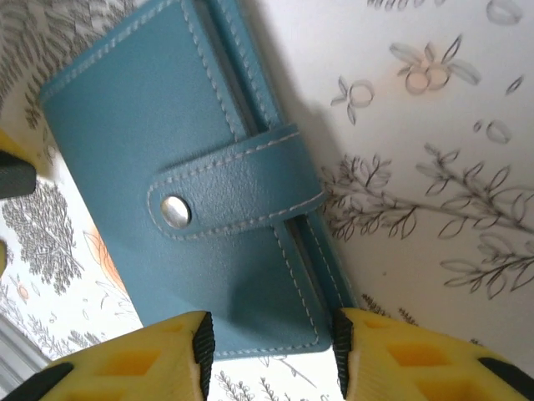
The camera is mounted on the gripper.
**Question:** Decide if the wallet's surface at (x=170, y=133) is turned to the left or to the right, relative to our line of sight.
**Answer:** To the left.

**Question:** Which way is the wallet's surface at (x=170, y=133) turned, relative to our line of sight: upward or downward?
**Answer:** Downward.

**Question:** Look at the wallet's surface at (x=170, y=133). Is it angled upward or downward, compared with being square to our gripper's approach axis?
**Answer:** Upward.

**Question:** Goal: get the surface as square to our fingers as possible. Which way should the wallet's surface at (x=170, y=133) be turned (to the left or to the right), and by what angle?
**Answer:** Turn it to the right by 24 deg.

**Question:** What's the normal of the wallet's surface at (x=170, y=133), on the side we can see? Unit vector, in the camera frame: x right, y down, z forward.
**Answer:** x=-0.41, y=0.27, z=-0.87

